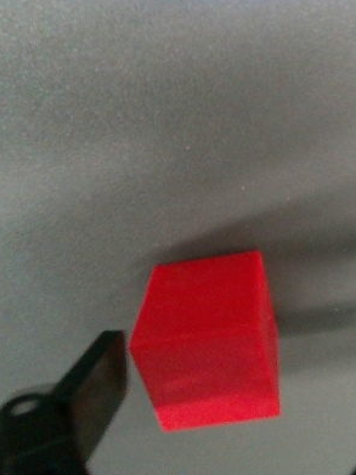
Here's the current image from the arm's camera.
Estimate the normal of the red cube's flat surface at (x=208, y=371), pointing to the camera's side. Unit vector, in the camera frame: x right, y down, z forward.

(-0.15, 0.52, -0.84)

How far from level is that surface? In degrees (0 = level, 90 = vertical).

1 deg

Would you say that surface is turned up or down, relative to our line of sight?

down

